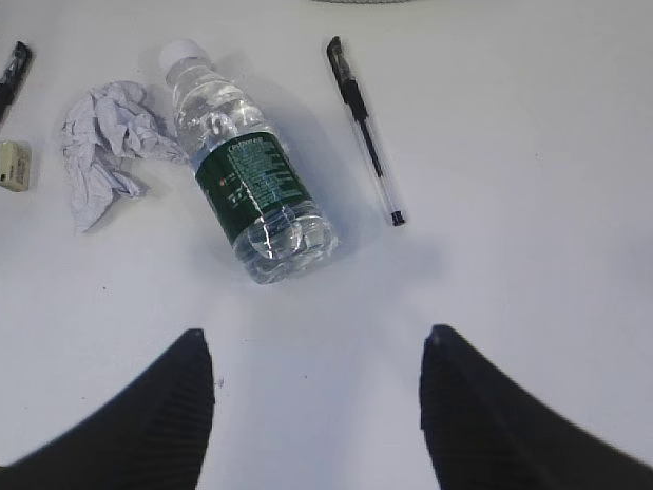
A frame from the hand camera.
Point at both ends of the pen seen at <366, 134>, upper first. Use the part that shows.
<331, 38> and <399, 225>
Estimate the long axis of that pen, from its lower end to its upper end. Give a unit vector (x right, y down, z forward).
(-0.32, -0.93, 0.16)
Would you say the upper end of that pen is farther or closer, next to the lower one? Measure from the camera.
Farther
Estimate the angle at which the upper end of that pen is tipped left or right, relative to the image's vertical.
20 degrees left
